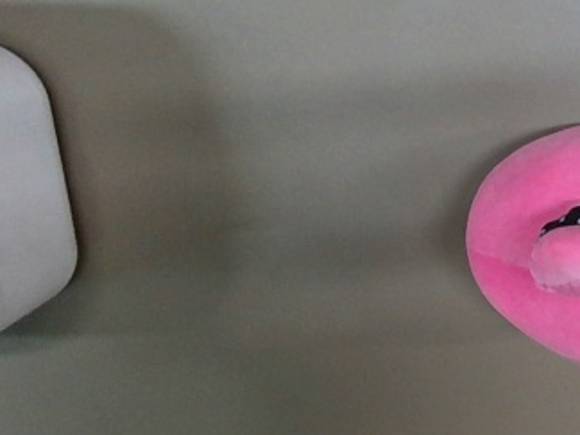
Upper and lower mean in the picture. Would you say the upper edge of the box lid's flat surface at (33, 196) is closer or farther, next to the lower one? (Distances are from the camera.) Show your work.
Normal (right, down, forward): x=0.97, y=-0.10, z=-0.22
Result: farther
